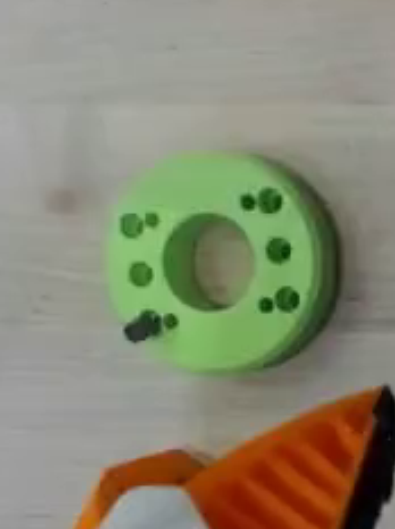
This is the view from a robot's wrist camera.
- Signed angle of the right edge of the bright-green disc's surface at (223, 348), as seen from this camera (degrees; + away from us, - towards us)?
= -28
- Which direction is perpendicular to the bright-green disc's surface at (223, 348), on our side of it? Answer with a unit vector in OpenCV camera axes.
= [-0.49, -0.04, -0.87]
